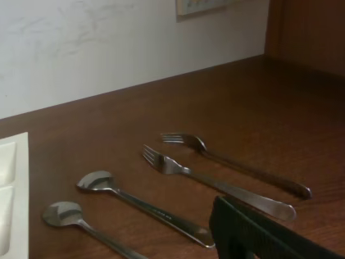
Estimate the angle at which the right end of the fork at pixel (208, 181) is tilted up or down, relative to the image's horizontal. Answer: 22 degrees down
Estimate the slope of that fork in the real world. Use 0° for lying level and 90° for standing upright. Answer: 1 degree
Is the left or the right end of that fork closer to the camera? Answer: The right end
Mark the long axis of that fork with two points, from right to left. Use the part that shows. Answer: (295, 216) and (141, 154)
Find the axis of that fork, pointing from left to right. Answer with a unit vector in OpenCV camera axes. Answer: [0.86, 0.26, -0.44]
